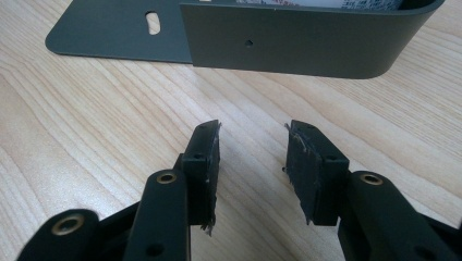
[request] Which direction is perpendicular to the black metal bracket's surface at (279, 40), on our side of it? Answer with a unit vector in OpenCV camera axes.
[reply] [-0.11, 0.87, -0.48]
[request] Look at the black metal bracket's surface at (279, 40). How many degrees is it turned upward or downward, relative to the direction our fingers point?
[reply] Down by 43°
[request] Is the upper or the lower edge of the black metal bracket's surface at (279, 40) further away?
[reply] Lower
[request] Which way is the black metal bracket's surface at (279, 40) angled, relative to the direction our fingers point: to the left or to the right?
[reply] Left
